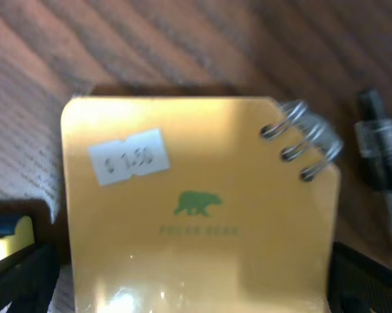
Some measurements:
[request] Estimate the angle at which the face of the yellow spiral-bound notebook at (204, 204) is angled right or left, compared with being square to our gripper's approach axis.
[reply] 0 degrees.
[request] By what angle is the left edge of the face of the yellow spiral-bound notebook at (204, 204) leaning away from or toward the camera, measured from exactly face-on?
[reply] Toward by 4 degrees.
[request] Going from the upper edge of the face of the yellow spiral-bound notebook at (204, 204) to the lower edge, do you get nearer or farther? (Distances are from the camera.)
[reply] Farther.
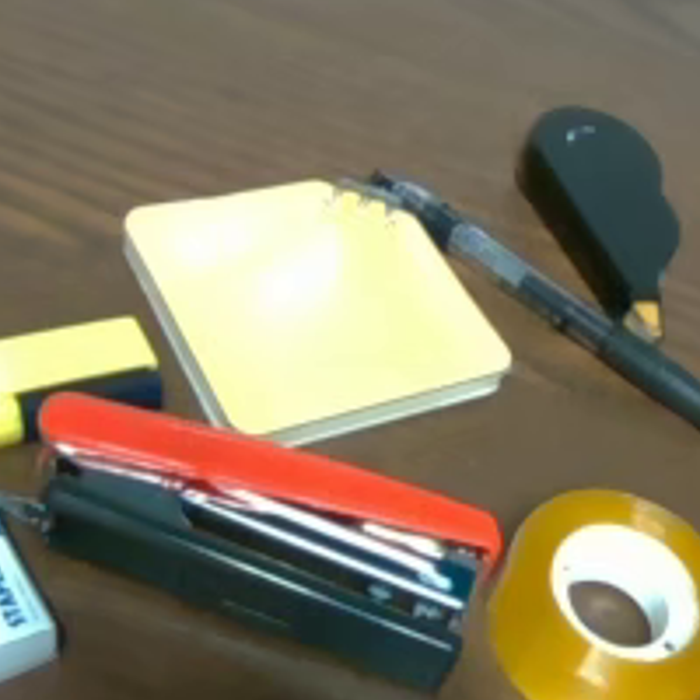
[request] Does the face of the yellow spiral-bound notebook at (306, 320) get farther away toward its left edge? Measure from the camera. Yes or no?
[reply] No.
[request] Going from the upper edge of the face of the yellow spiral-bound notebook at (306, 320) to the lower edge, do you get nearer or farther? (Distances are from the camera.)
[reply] Nearer.
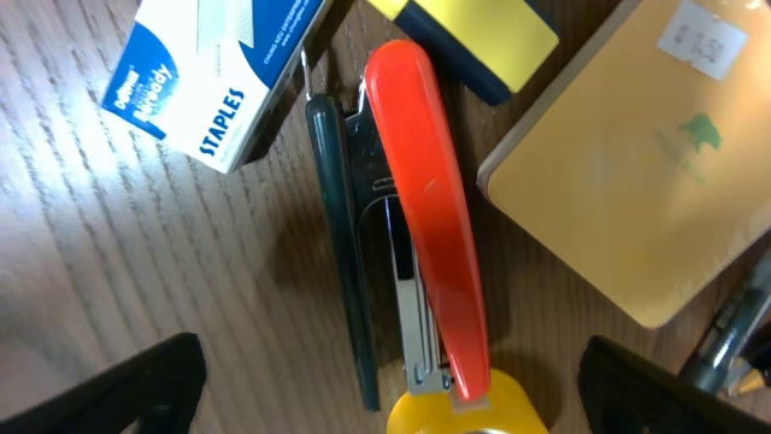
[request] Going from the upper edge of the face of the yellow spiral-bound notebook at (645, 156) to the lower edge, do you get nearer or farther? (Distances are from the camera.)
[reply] Farther.
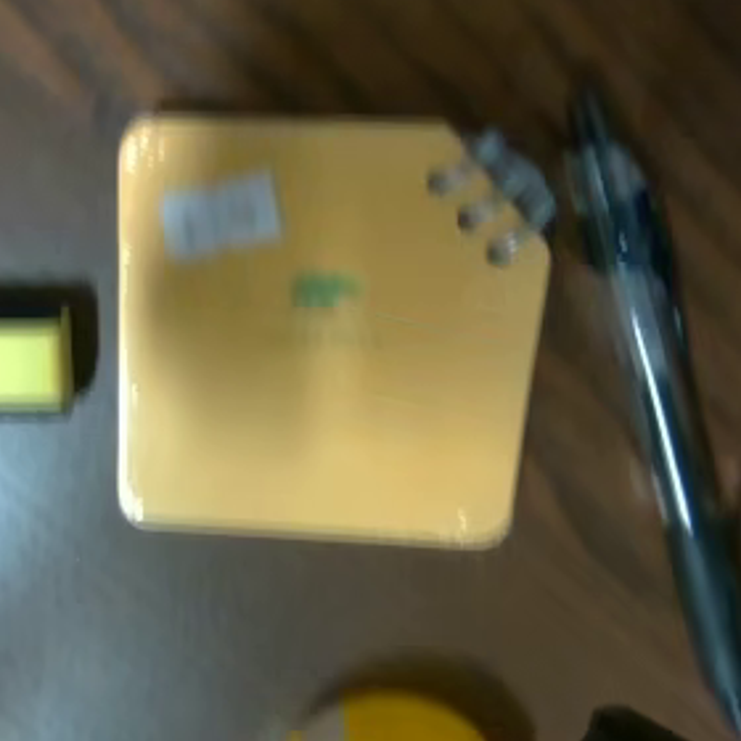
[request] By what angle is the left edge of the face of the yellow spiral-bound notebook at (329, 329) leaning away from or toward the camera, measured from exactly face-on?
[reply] Toward by 3 degrees.
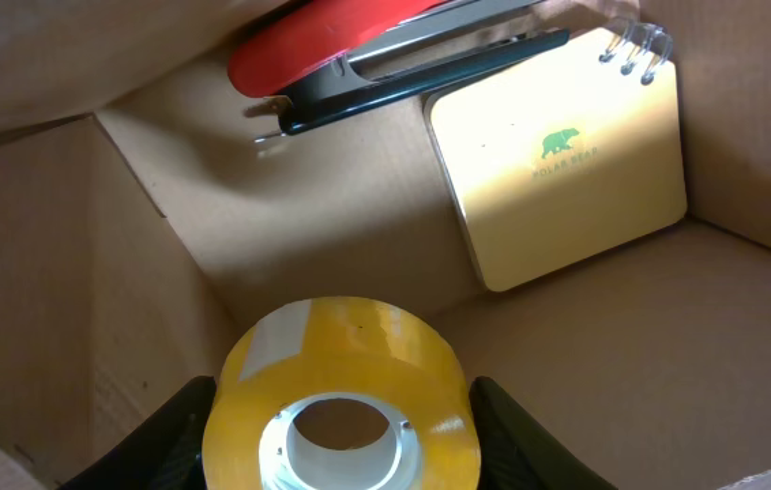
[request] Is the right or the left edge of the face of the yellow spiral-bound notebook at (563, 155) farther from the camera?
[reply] Right.
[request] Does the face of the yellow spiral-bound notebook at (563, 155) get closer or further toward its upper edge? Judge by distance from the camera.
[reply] Closer.
